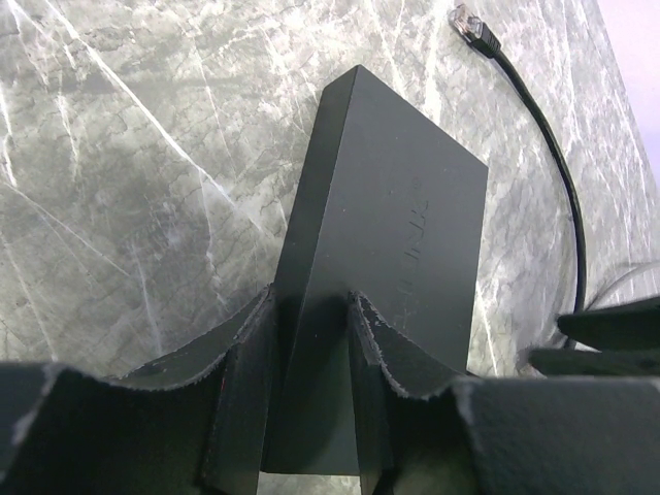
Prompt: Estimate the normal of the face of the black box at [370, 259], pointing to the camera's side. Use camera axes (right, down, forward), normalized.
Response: (0.59, -0.08, -0.81)

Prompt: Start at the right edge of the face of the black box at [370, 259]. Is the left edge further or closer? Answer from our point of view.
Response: closer

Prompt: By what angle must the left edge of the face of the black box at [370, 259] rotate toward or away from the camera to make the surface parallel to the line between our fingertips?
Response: turn it away from the camera by 36°

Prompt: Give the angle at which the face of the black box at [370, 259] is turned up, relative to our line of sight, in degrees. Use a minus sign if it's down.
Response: 4

